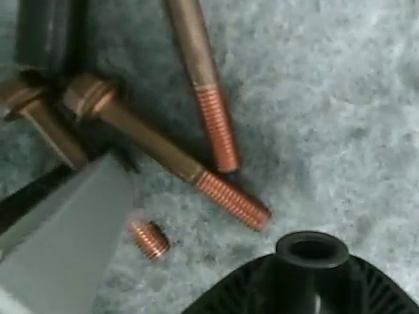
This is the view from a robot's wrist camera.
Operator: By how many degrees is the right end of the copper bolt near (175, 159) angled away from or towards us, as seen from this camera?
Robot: 7 deg towards us.
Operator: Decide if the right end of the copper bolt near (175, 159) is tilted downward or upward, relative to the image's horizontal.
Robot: Downward.
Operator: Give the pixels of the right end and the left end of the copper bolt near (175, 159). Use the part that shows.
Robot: (266, 225) and (71, 82)
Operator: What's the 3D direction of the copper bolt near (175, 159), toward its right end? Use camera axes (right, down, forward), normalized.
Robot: x=0.79, y=0.61, z=-0.06
